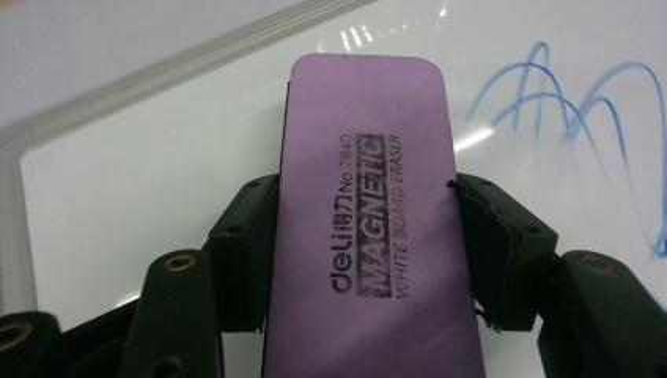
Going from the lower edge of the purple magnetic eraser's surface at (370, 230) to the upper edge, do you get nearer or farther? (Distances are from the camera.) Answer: Farther.
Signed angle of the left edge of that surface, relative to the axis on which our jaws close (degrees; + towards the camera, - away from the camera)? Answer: 2
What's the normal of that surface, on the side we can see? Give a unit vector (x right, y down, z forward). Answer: [0.05, -0.37, -0.93]
